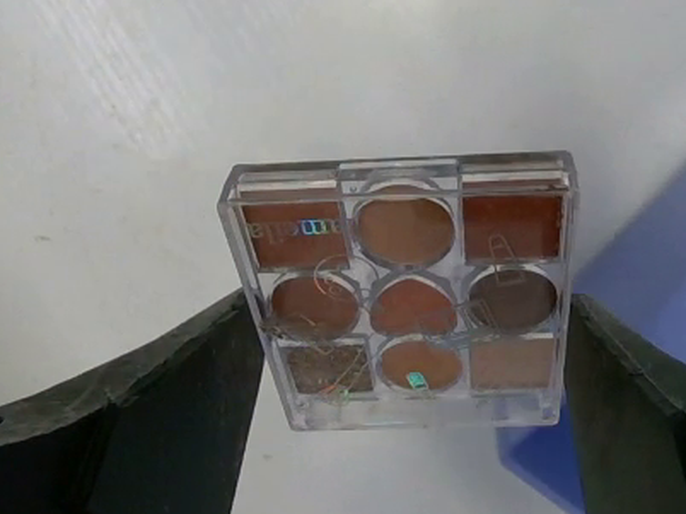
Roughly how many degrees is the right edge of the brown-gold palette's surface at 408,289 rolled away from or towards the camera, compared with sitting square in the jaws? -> Towards by 1°
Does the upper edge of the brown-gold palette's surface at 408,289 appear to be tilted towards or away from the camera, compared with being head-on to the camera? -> Towards
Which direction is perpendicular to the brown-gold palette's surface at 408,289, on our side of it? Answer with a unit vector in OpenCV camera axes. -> x=-0.13, y=0.60, z=-0.78
